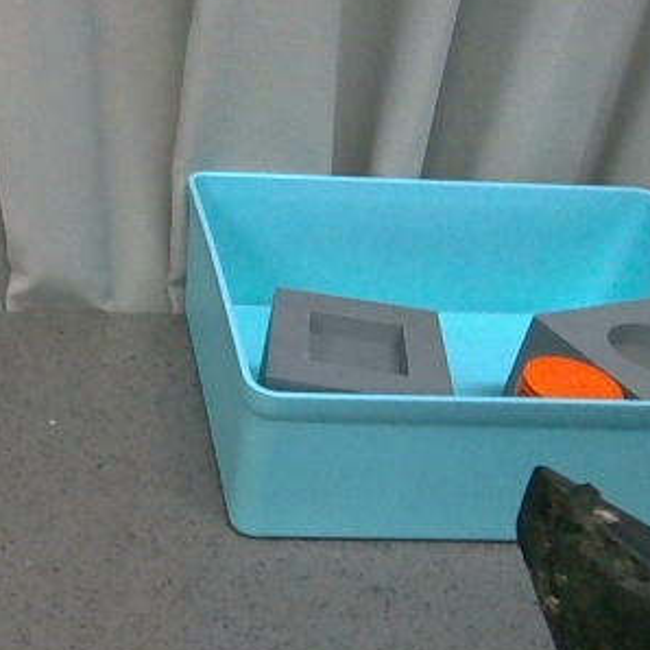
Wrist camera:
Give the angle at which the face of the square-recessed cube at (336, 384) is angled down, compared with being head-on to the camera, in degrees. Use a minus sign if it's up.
-55
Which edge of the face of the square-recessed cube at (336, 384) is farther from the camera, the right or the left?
The right edge
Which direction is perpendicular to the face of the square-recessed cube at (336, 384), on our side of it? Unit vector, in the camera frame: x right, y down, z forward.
x=0.21, y=-0.83, z=-0.51
